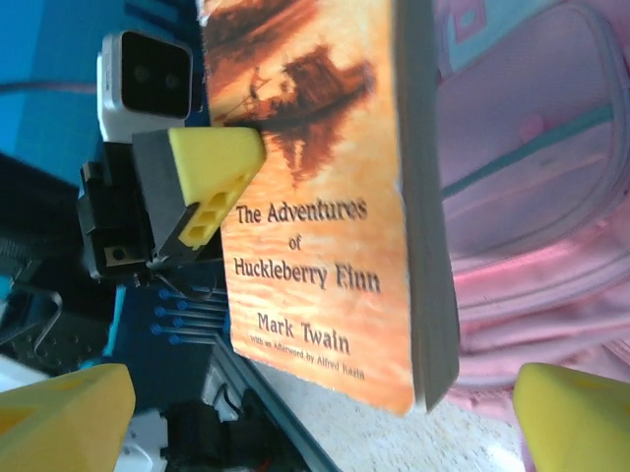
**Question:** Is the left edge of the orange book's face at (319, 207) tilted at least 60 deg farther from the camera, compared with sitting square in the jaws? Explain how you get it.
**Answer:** Normal (right, down, forward): [-0.70, 0.09, -0.70]
Line between the fingertips: [1.00, -0.01, -0.01]
Result: No

